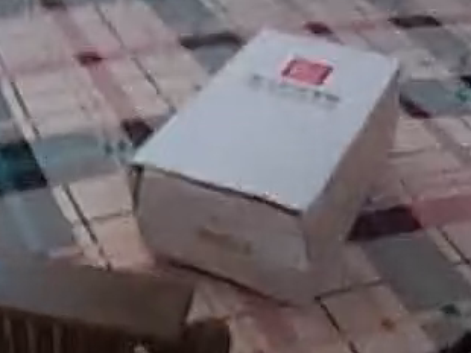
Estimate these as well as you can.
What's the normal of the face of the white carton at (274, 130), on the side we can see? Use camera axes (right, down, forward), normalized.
[0.07, -0.81, -0.59]

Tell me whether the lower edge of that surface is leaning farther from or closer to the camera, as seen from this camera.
closer

